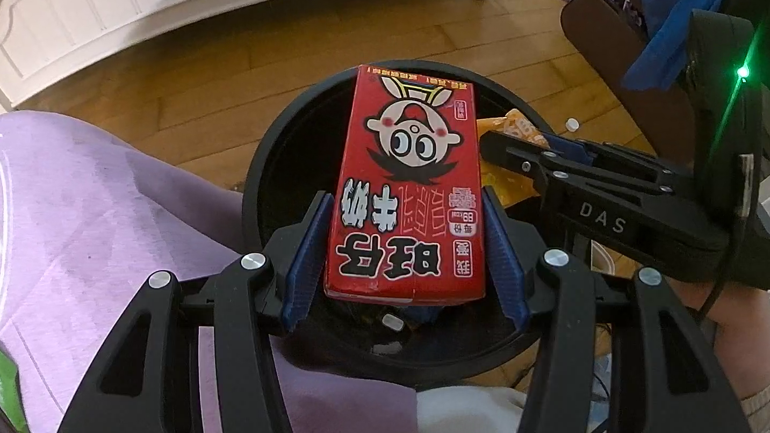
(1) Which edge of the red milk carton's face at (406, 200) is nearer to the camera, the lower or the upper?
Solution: The lower edge.
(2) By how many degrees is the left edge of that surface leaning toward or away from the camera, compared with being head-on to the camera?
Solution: 9° toward the camera.
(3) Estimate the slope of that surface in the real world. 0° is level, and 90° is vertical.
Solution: 3°.
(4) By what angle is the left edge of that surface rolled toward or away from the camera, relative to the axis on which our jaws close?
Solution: 7° toward the camera.
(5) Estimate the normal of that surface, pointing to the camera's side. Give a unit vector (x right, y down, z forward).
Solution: [0.09, -0.27, -0.96]
